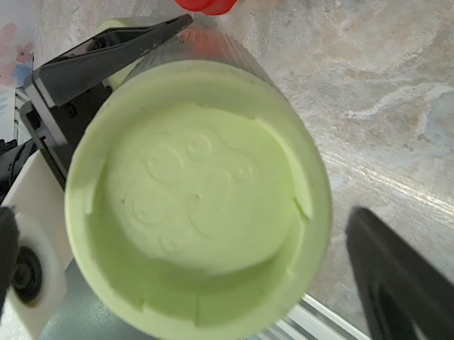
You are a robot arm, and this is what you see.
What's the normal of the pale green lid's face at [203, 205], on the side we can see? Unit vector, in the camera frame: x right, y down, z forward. x=0.03, y=0.49, z=-0.87
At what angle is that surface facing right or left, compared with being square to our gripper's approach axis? 4° left
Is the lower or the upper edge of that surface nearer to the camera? Upper
